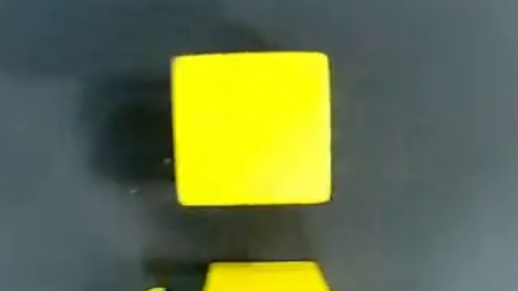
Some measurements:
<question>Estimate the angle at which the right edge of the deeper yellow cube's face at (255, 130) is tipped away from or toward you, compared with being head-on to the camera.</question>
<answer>2 degrees away from me</answer>
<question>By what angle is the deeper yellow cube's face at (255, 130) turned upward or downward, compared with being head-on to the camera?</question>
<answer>1 degree downward</answer>
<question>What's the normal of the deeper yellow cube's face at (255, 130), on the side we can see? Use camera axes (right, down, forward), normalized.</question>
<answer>x=0.04, y=0.05, z=-1.00</answer>
